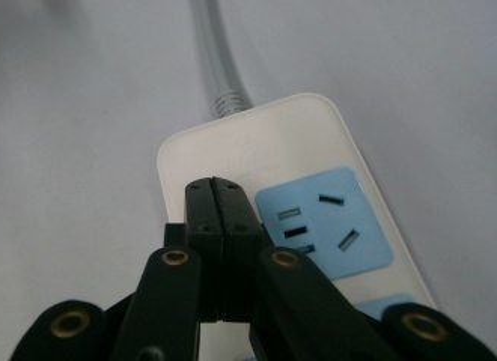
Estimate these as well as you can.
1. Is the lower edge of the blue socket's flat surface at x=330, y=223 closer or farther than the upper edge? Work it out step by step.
Normal (right, down, forward): (-0.04, -0.33, -0.94)
Result: closer
